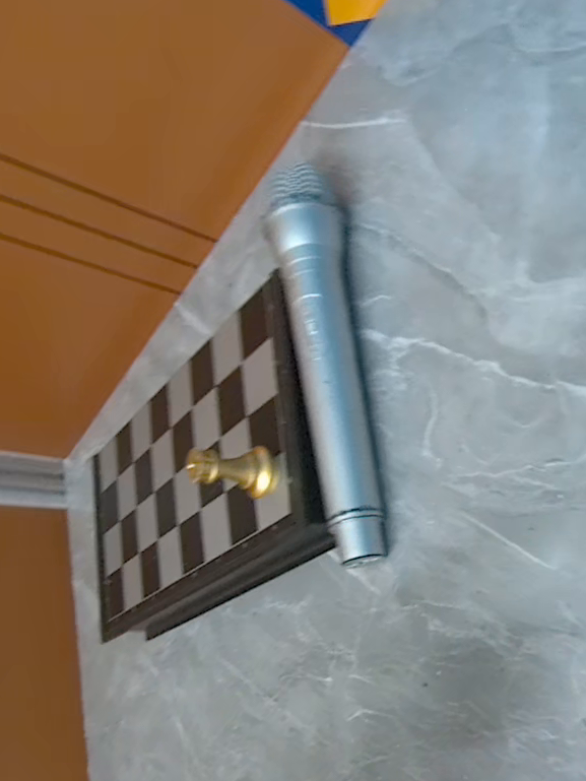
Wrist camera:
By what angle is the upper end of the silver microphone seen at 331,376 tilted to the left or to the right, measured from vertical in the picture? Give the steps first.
Ends: upper 295,164; lower 363,562
Result: To the left by 10 degrees
